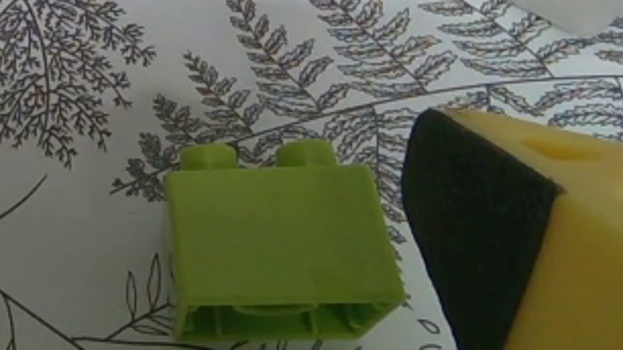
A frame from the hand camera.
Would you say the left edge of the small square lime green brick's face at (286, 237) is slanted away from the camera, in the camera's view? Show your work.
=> Normal (right, down, forward): [0.16, -0.28, -0.95]
Result: No.
